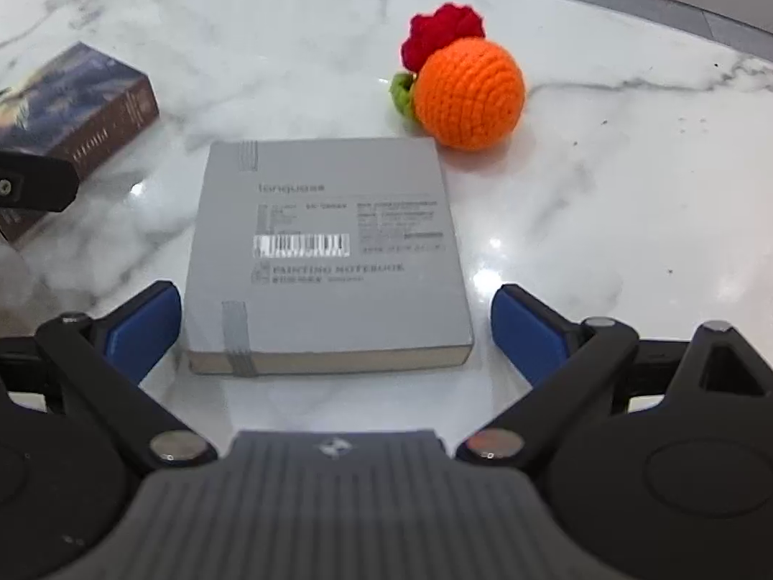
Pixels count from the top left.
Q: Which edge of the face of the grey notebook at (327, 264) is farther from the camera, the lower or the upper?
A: The upper edge.
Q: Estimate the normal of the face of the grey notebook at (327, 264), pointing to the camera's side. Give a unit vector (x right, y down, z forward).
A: x=0.06, y=-0.48, z=-0.87
